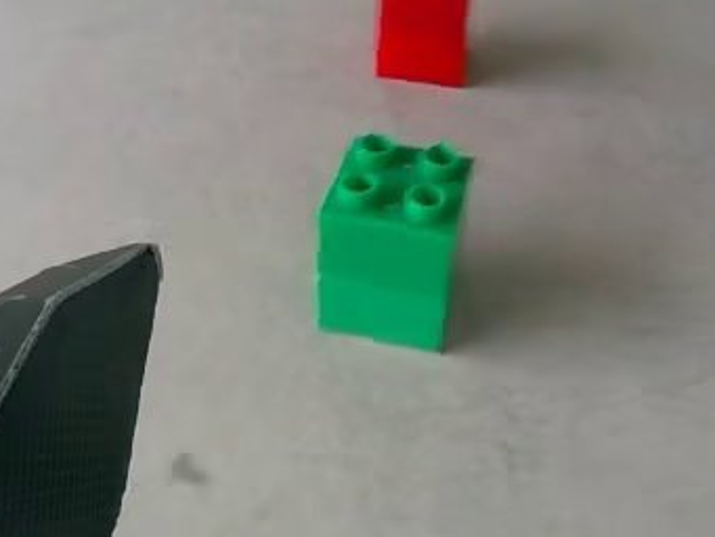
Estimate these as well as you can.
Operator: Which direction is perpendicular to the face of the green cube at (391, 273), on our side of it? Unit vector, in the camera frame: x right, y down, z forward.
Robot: x=-0.23, y=0.55, z=-0.80
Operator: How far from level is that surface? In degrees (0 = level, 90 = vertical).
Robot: 81°.
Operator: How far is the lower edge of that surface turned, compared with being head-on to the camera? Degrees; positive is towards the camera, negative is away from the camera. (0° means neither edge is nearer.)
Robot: -35
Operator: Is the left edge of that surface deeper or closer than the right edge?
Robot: Deeper.
